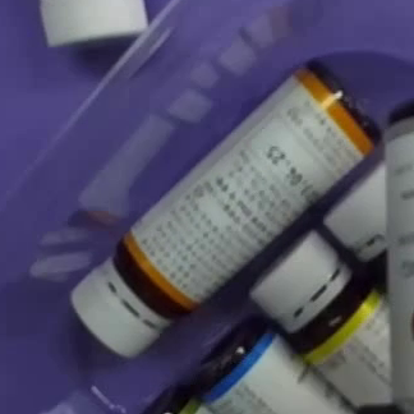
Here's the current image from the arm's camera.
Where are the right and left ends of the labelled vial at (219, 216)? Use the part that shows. (348, 95) and (93, 334)
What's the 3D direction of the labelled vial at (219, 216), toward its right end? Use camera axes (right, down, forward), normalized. x=0.72, y=-0.67, z=-0.19
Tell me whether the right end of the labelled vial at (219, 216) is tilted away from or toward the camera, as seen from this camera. toward
